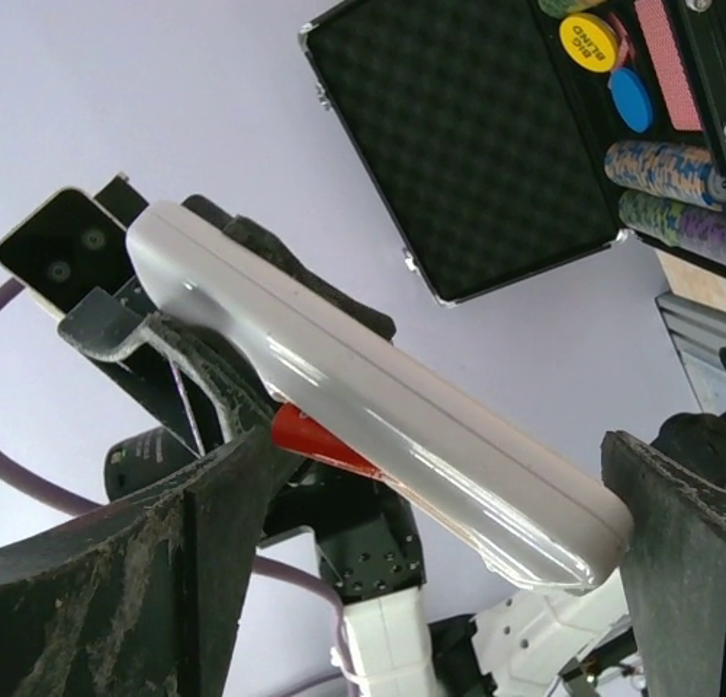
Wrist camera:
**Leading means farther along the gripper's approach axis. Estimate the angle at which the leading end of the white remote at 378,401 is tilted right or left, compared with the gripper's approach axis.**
Left by 52°.

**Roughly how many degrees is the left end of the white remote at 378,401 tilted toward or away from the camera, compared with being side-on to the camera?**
Away by 26°.

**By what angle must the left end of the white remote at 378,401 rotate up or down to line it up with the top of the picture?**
Turn it down by 37°.

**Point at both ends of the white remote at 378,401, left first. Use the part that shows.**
135,220 and 611,573

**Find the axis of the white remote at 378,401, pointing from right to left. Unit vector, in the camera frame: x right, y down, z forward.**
x=-0.74, y=-0.53, z=0.42

